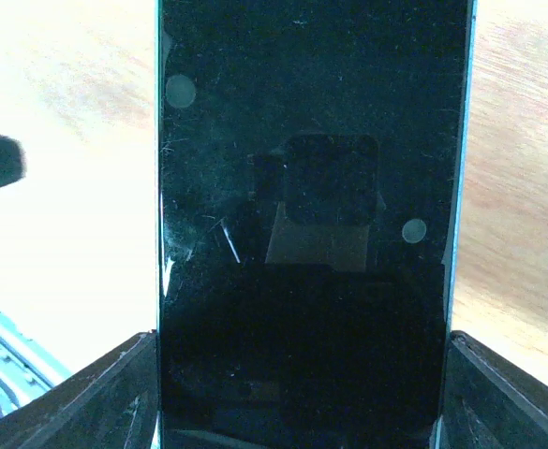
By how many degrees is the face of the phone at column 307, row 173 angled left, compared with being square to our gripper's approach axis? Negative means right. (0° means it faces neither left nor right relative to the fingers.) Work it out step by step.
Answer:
Normal (right, down, forward): x=-0.09, y=0.12, z=-0.99
Fingers: x=0.07, y=-0.44, z=0.89
Result: 1
